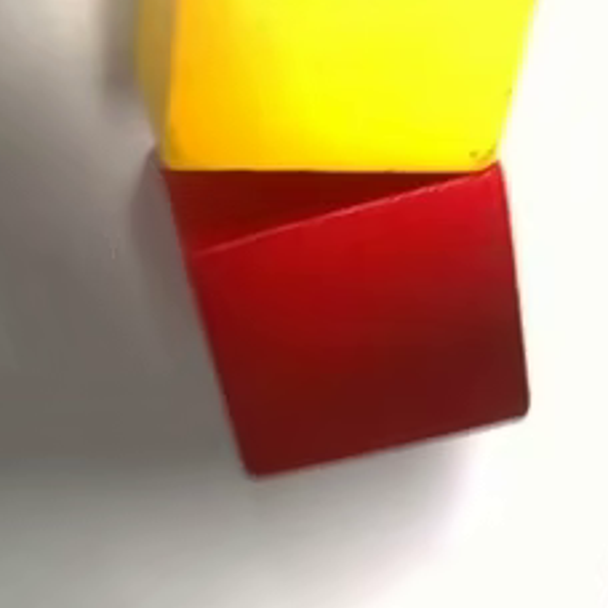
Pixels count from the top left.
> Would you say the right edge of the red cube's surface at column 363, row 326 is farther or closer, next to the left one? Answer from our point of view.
Farther
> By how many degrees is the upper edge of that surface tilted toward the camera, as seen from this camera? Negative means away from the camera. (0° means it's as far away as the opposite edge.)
27
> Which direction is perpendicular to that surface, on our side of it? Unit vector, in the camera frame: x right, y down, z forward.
x=0.22, y=0.42, z=-0.88
